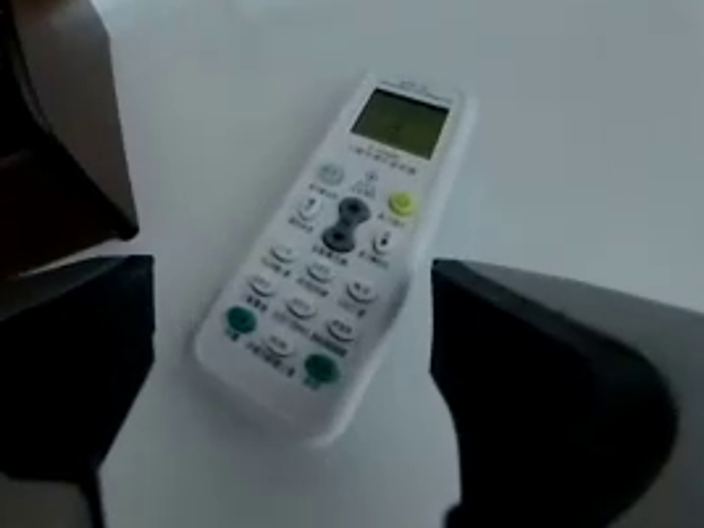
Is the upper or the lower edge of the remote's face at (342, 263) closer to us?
the lower edge
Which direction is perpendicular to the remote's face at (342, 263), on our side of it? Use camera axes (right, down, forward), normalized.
[0.01, -0.31, -0.95]
